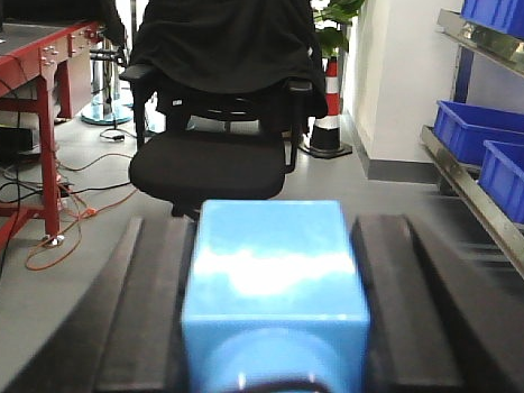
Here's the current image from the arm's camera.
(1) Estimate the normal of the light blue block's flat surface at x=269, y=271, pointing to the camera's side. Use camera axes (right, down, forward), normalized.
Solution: x=0.01, y=-0.82, z=-0.57
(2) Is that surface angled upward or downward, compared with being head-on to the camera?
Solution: up
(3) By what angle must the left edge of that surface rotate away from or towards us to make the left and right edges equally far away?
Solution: turn it away from us by 2°
